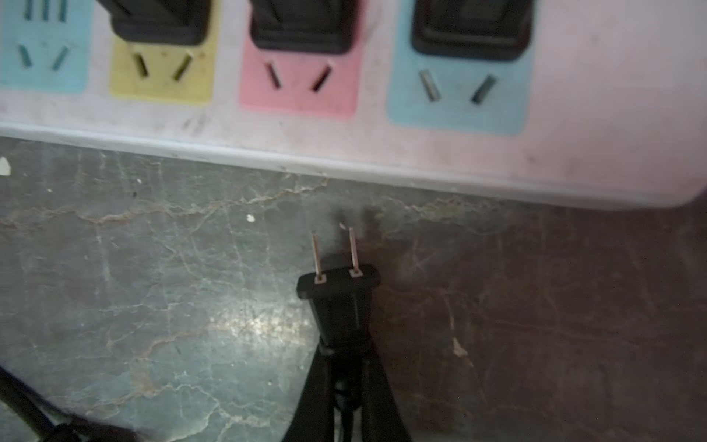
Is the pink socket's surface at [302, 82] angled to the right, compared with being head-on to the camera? No.
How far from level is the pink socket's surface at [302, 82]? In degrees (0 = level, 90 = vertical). 2°.
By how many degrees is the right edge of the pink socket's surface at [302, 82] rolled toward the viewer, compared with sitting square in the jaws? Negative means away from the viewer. 7
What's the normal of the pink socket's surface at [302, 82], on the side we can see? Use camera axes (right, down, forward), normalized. [-0.11, 0.08, -0.99]
